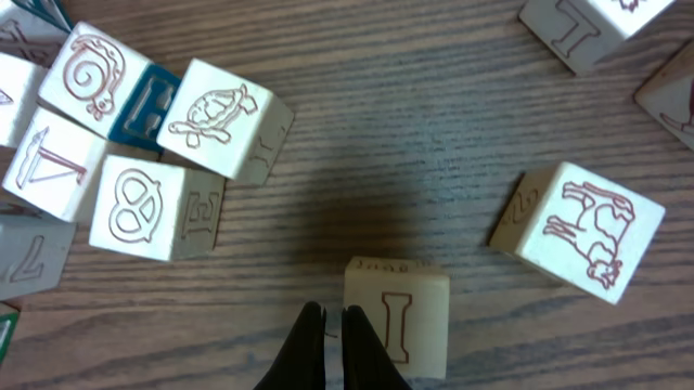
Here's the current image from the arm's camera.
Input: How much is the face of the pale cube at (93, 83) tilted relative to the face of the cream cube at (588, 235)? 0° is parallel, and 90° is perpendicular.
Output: 1 degree
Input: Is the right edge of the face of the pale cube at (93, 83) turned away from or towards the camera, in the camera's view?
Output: Towards
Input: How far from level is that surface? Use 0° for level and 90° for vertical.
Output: 0 degrees
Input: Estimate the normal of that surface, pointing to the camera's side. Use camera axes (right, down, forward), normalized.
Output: (-0.10, -0.04, -0.99)
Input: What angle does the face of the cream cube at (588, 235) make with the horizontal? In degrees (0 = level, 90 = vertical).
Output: 1 degree
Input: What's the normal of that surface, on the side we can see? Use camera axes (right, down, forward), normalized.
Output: (-0.11, -0.06, -0.99)
